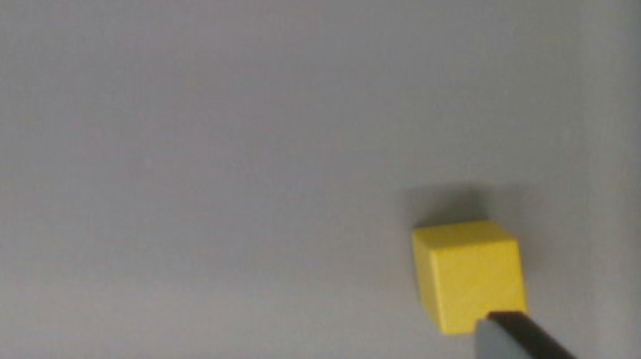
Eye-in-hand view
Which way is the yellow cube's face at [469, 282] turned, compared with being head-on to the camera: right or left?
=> Right
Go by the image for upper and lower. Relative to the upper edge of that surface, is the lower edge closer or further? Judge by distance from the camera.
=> Further
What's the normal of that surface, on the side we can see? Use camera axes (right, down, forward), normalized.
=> x=0.14, y=0.19, z=-0.97
